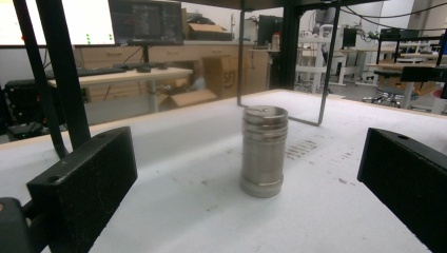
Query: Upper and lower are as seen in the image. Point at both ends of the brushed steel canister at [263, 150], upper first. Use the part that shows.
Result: [267, 105] and [259, 196]
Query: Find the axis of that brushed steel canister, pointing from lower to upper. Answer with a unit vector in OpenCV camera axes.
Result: [0.02, -0.94, -0.35]
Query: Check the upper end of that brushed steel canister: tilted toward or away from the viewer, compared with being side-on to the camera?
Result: Toward the viewer
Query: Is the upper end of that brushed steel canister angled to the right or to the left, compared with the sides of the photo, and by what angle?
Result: 5 degrees to the right
